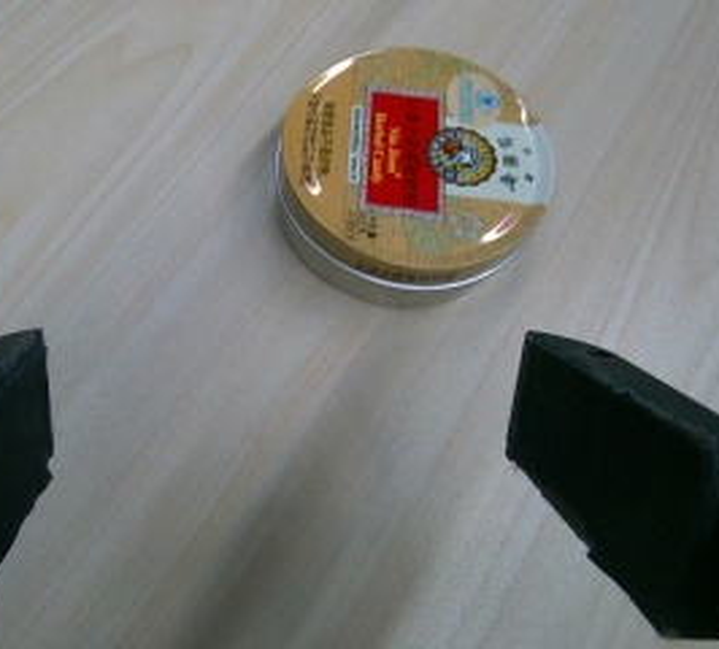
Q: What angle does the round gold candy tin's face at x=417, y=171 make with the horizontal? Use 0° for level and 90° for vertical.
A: 0°.
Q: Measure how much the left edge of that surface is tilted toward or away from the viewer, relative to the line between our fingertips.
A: Toward the viewer by 1°.
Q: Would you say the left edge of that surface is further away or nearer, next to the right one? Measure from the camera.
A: Nearer.
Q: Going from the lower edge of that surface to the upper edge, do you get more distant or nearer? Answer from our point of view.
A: More distant.
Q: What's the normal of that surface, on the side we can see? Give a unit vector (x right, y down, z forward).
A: (0.21, -0.37, -0.91)
